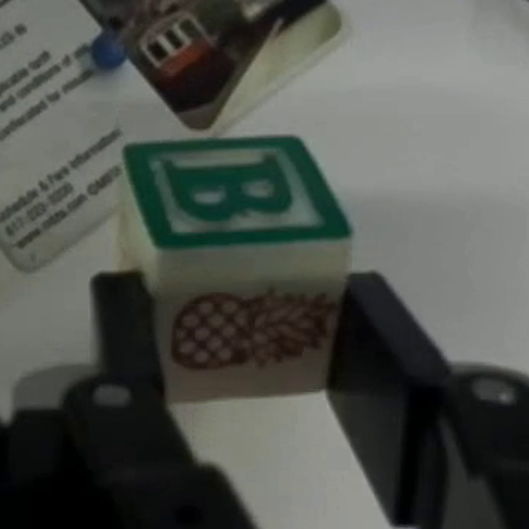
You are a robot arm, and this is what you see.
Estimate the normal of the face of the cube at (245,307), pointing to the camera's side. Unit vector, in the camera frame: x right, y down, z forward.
[0.21, 0.60, -0.77]

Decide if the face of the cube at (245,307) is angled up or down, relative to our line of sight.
Down

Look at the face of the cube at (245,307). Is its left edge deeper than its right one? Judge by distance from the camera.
Nope

